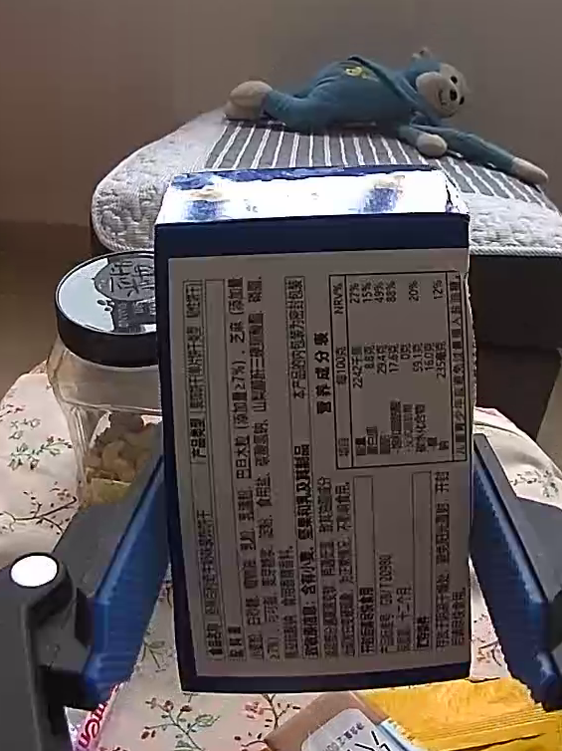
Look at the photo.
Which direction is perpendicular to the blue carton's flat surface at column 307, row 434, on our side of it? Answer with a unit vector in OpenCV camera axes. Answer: x=-0.04, y=0.04, z=-1.00
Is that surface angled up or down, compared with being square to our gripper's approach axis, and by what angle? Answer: 20° up
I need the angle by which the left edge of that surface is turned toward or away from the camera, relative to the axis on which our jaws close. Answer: 1° toward
